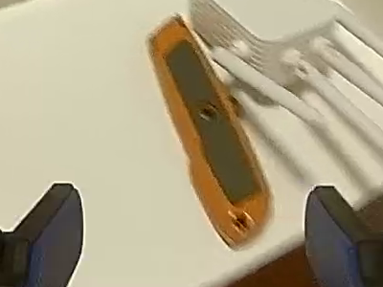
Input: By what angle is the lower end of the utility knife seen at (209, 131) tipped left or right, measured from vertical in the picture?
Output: 22 degrees right.
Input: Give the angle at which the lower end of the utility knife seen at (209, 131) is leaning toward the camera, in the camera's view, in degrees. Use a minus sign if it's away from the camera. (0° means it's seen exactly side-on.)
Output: 31
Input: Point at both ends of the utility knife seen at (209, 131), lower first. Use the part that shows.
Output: (253, 240) and (165, 21)
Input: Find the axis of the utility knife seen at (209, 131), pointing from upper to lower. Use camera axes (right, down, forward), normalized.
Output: (0.31, 0.81, -0.50)
